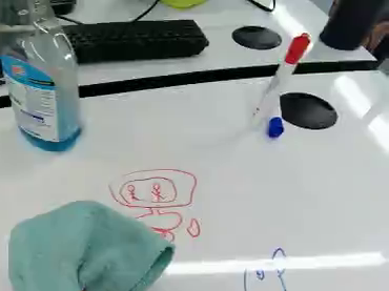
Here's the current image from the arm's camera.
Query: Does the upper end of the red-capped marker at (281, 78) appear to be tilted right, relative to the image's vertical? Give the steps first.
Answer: Ends: upper (305, 33); lower (260, 117)
Result: yep
